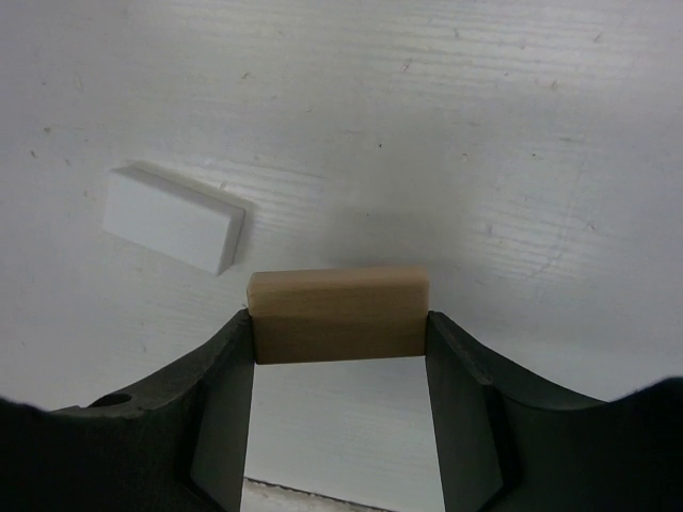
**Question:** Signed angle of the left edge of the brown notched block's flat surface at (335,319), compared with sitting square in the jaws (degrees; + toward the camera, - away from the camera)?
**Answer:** 2

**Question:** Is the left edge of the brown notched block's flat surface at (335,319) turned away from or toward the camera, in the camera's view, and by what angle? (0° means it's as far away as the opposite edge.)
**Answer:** Toward by 1 degree.

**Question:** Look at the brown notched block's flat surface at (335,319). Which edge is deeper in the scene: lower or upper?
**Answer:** Lower.

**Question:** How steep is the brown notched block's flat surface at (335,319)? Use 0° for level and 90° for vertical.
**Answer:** 12 degrees.

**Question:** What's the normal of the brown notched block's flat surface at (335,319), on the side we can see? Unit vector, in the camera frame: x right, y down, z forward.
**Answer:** (0.02, 0.29, -0.96)

